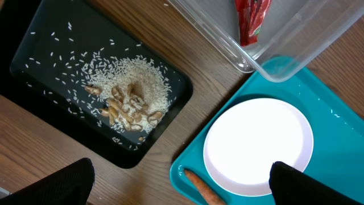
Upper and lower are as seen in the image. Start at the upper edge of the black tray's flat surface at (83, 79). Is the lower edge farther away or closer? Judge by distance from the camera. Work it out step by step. Normal (right, down, forward): x=0.00, y=0.26, z=-0.97
Result: farther away
